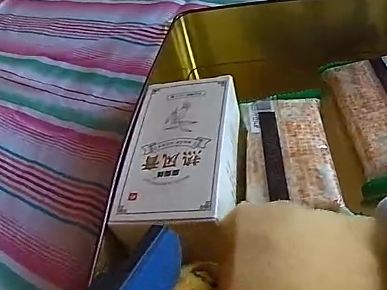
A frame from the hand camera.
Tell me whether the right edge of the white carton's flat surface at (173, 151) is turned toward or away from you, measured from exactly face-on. Toward
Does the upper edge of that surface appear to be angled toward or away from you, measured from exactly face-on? Away
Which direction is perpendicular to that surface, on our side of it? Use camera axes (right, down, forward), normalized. [-0.27, -0.68, -0.68]
